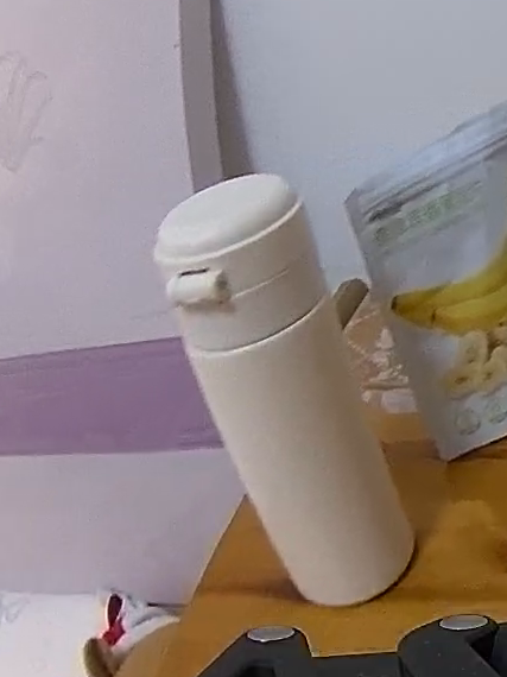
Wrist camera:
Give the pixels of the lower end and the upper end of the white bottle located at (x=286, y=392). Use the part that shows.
(x=375, y=595) and (x=219, y=182)

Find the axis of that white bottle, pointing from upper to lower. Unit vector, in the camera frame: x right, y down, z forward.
x=0.33, y=0.84, z=0.43

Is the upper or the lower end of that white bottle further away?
the lower end

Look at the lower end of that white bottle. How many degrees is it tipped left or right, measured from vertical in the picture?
right by 21°

